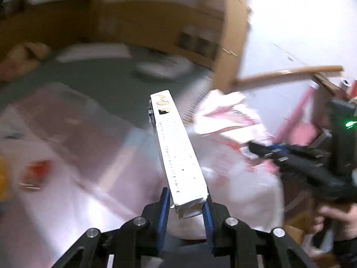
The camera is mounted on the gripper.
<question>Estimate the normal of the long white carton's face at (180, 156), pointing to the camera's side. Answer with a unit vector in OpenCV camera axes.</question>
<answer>[-0.12, -0.70, -0.70]</answer>
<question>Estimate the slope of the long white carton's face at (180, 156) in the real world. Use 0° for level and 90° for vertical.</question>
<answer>23 degrees</answer>
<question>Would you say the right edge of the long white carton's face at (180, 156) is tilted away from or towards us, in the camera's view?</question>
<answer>towards us</answer>
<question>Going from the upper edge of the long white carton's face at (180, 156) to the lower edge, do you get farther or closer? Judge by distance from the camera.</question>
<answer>closer</answer>
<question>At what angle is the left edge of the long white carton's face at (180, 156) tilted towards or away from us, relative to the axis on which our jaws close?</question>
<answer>away from us by 6 degrees</answer>
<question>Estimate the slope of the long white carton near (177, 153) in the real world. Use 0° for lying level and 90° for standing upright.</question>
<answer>0 degrees</answer>
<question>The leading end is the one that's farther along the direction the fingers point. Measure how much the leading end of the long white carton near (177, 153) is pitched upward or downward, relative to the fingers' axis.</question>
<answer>upward by 35 degrees</answer>
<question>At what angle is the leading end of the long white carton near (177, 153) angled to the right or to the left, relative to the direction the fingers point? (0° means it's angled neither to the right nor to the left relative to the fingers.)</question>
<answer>to the left by 17 degrees</answer>
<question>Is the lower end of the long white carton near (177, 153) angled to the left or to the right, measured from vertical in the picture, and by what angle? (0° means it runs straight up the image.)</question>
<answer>to the right by 16 degrees</answer>
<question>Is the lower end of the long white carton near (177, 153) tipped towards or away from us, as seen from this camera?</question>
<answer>towards us</answer>
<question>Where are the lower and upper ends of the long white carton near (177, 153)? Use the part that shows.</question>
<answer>(196, 215) and (160, 91)</answer>
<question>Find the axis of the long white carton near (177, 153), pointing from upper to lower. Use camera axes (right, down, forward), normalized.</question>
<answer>[0.22, 0.67, -0.71]</answer>
